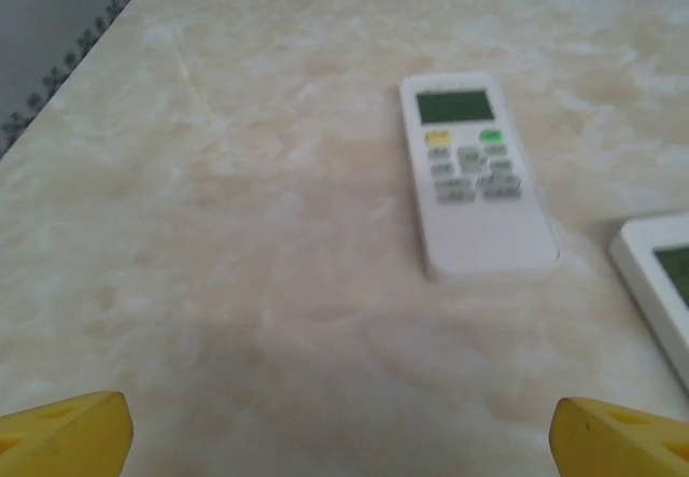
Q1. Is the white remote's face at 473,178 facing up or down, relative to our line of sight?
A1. Up.

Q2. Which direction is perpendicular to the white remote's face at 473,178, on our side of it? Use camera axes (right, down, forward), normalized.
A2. x=-0.05, y=-0.58, z=-0.81

